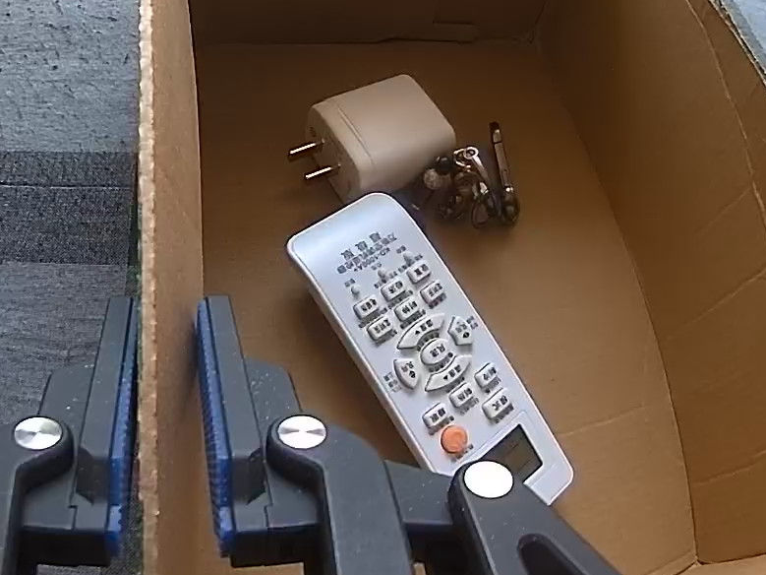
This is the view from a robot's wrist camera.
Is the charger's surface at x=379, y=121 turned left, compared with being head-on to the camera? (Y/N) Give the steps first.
Normal (right, down, forward): x=0.28, y=-0.39, z=-0.88
Result: N
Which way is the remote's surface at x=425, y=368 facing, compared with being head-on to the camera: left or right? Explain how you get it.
Normal (right, down, forward): x=0.33, y=-0.31, z=-0.89
Result: right
